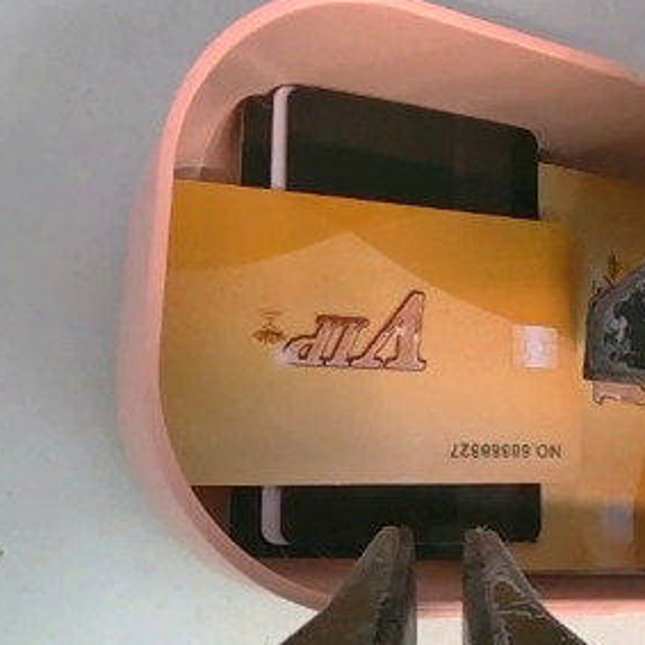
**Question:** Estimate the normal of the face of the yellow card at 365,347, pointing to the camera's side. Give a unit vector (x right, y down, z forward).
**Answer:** (0.34, -0.14, -0.93)

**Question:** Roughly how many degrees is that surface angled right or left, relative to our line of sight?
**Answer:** right by 22°

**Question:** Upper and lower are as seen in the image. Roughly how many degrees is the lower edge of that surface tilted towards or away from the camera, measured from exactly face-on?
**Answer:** towards the camera by 7°

